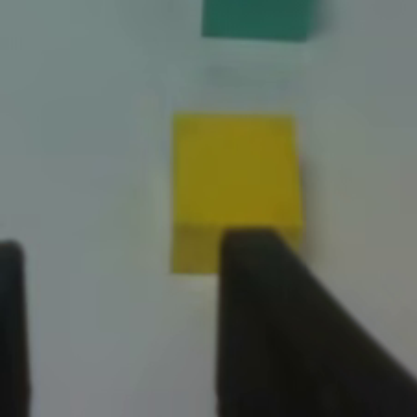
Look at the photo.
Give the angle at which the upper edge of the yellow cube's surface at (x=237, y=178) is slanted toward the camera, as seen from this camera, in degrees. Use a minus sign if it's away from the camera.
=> -28
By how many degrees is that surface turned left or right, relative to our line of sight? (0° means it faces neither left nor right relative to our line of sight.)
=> 5 degrees right.
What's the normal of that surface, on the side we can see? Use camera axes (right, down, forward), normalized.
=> [0.06, -0.45, -0.89]
